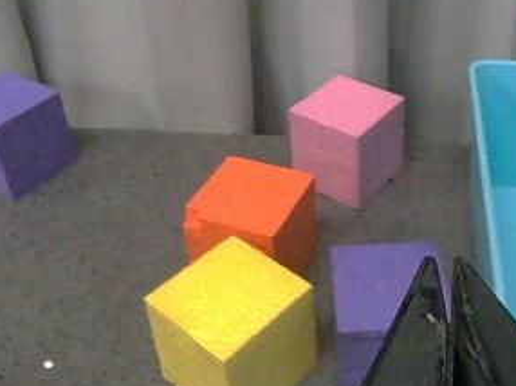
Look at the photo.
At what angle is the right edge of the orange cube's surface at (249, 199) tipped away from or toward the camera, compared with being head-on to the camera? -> toward by 7°
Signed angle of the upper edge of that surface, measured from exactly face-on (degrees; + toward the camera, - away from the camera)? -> -53
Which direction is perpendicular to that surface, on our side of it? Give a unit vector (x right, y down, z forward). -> x=-0.06, y=-0.80, z=-0.60
